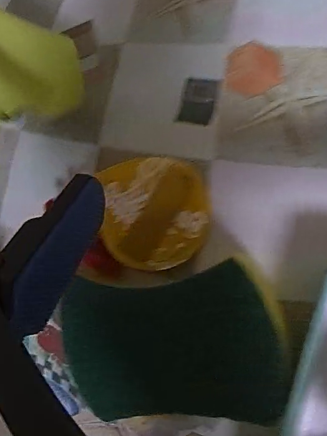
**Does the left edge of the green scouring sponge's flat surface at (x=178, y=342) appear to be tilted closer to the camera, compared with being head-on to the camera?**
no

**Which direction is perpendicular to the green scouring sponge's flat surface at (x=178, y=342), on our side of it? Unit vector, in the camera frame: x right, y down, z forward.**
(-0.42, -0.05, -0.91)

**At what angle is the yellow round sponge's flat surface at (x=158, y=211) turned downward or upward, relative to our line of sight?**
up by 6 degrees

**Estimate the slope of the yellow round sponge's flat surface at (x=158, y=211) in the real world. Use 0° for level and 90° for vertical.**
2 degrees

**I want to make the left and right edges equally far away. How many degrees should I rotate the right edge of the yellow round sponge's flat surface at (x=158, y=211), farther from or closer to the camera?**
turn it farther from the camera by 23 degrees

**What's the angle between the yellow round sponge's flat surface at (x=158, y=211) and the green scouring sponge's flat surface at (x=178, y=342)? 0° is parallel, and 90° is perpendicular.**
2 degrees

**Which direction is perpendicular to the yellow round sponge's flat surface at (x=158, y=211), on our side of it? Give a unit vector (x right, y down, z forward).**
(-0.38, -0.08, -0.92)

